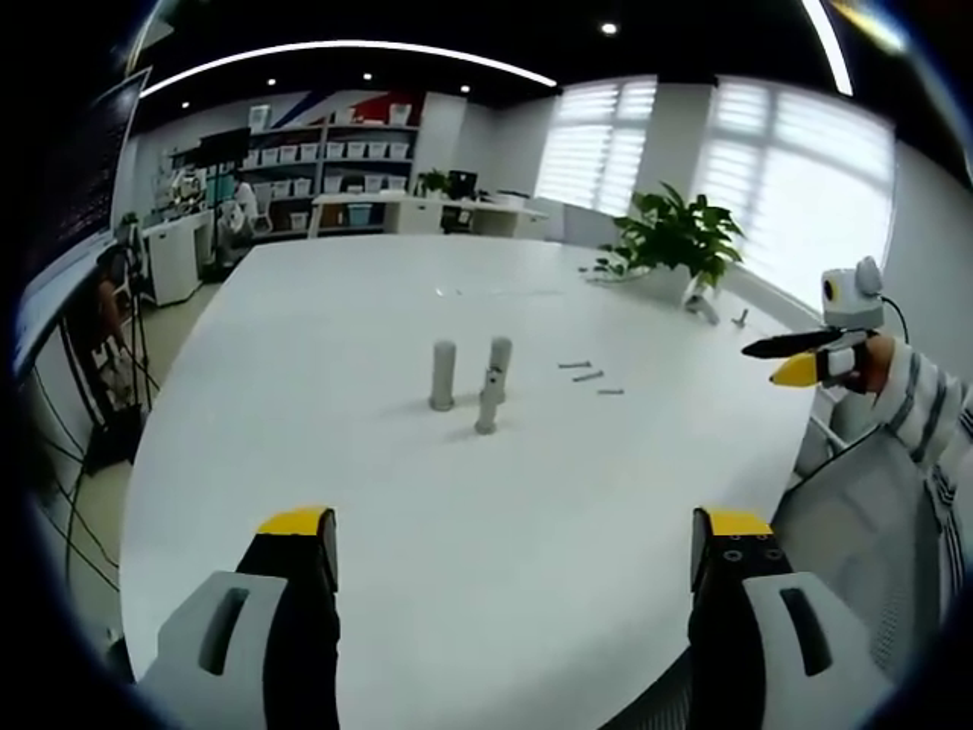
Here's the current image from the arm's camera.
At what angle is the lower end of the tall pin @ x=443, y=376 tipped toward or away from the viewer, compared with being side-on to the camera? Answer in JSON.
{"direction": "away", "degrees": 34}
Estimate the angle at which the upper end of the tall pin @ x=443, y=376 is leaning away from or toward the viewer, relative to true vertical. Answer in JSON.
{"direction": "away", "degrees": 1}
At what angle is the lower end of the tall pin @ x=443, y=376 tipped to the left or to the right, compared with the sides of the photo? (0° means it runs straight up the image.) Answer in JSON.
{"direction": "left", "degrees": 4}
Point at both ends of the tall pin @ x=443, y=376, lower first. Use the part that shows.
x=440, y=411 and x=446, y=340
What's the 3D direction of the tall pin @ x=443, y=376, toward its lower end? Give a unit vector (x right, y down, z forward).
[-0.14, 0.85, 0.51]
